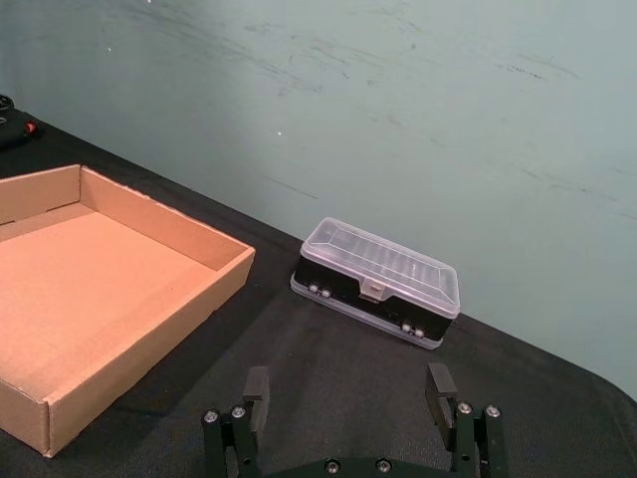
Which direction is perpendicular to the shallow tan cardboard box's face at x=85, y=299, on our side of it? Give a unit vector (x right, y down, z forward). [0.31, -0.85, -0.42]
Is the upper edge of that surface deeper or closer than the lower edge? deeper
